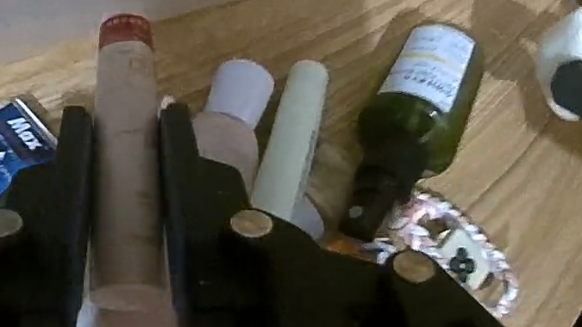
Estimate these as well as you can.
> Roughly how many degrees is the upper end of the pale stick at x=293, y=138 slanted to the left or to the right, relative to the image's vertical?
To the right by 15 degrees.
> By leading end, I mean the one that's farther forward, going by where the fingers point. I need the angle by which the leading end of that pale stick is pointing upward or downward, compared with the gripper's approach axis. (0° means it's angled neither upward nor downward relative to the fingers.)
Upward by 22 degrees.
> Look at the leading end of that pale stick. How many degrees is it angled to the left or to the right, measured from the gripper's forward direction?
To the right by 26 degrees.
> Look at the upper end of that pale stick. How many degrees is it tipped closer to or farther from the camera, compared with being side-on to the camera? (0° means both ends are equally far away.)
Farther from the camera by 40 degrees.
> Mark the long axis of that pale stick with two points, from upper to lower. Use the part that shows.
x=312, y=60 and x=271, y=216
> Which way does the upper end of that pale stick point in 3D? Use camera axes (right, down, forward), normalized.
x=0.20, y=-0.78, z=0.60
